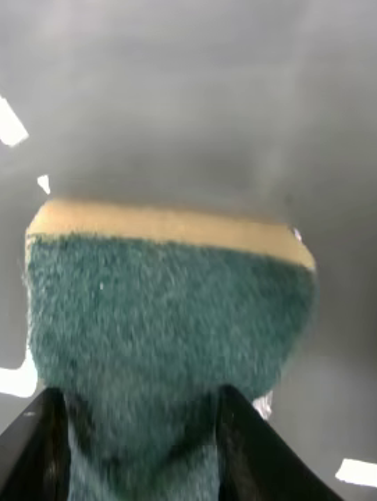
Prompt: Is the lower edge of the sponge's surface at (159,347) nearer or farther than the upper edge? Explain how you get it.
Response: Normal (right, down, forward): [0.06, 0.22, -0.97]
Result: farther

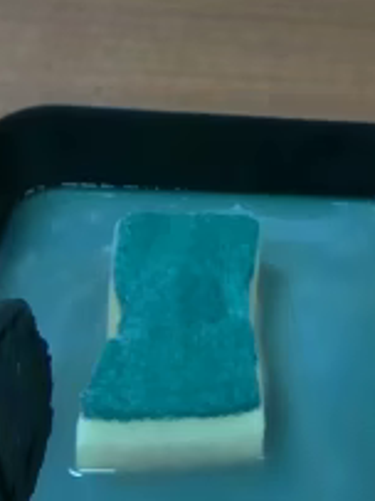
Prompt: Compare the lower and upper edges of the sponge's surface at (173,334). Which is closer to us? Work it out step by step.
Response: Normal (right, down, forward): [-0.02, -0.73, -0.68]
Result: lower

